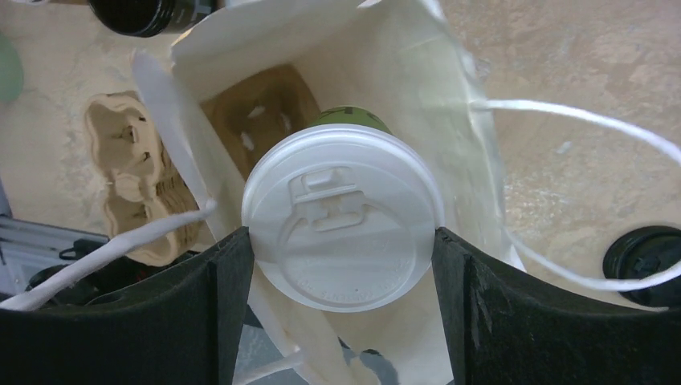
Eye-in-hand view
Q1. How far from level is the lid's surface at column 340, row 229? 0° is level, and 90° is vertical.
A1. 16 degrees.

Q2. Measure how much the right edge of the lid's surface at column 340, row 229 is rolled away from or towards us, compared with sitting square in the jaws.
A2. 1 degree towards.

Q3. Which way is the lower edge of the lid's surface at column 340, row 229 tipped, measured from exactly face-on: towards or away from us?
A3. Away.

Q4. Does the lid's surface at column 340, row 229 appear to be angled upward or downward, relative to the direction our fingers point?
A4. Up.

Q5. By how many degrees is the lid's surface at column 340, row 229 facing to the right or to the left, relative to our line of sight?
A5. 2 degrees left.

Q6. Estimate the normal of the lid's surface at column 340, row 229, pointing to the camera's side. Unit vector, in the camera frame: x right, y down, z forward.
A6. x=-0.03, y=0.45, z=-0.89

